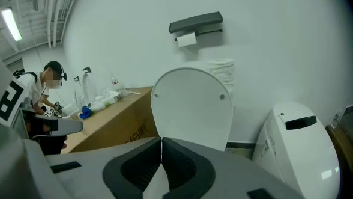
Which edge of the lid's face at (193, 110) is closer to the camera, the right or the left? The right edge
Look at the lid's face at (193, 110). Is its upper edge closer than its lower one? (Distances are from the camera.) Yes
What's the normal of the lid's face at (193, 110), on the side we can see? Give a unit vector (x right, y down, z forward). x=-0.40, y=0.37, z=-0.84
